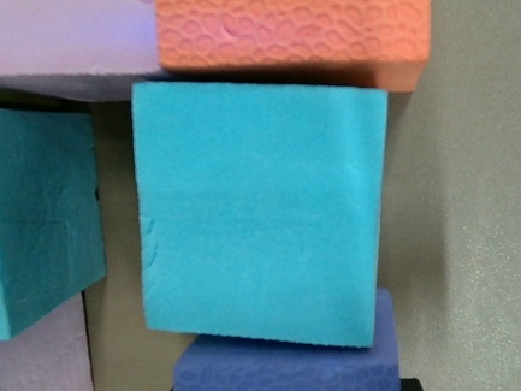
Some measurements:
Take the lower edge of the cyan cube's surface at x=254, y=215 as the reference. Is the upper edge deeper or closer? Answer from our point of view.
Closer
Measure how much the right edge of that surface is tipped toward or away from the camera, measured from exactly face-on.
Toward the camera by 14 degrees
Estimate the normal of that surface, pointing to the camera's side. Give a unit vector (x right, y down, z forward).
[-0.23, 0.13, -0.96]
